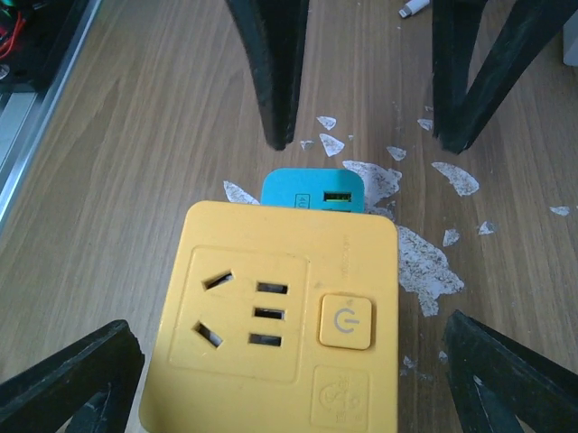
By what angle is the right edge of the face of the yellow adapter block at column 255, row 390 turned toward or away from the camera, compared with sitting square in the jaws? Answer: toward by 3°
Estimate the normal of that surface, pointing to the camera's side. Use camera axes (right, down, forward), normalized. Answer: [-0.06, -0.39, -0.92]
